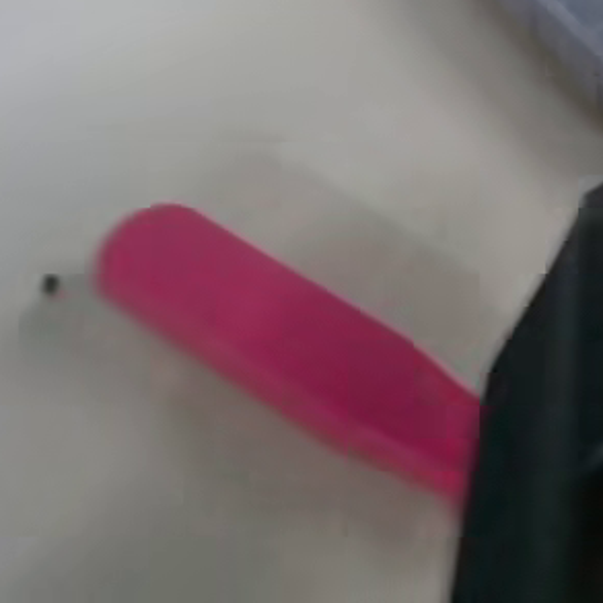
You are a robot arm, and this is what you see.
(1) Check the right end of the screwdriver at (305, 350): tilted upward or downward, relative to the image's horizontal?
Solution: Down.
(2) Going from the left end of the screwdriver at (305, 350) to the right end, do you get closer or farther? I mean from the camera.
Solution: Closer.
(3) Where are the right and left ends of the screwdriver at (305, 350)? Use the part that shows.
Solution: (482, 464) and (117, 226)
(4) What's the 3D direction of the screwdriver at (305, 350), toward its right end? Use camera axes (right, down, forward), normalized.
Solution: [0.74, 0.50, -0.45]
